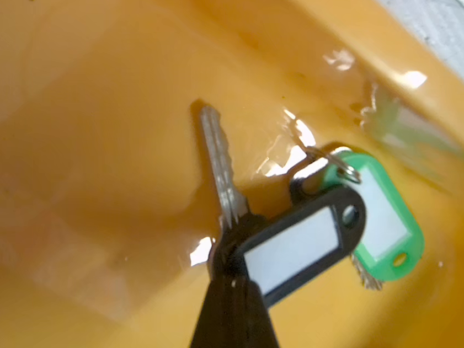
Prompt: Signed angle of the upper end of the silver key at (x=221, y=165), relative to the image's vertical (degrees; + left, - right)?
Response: 14

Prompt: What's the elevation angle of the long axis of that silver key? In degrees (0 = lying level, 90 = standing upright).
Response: 0°

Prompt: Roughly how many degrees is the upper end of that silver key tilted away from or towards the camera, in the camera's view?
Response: 26° towards

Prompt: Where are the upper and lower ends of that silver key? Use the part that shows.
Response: (x=205, y=105) and (x=237, y=227)

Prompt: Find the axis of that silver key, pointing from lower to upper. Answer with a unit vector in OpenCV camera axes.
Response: (-0.23, -0.86, -0.45)

